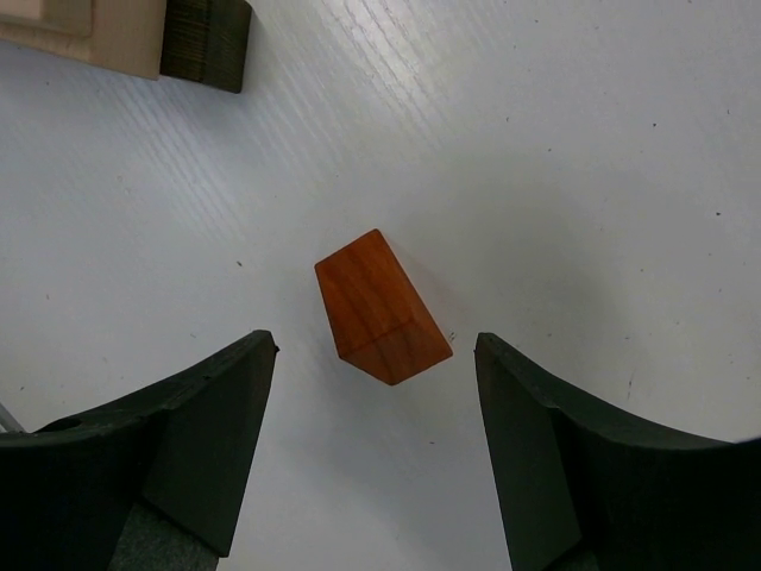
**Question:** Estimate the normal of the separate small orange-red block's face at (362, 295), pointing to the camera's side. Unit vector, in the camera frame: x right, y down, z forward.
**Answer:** [-0.41, -0.39, -0.82]

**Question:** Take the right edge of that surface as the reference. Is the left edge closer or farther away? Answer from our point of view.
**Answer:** Farther away.

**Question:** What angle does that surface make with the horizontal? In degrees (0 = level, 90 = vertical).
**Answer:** 44°.

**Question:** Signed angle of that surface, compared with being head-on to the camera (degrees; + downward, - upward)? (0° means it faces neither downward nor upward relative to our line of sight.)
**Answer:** -25

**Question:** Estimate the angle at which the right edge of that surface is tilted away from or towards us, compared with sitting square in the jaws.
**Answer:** Towards by 23°.

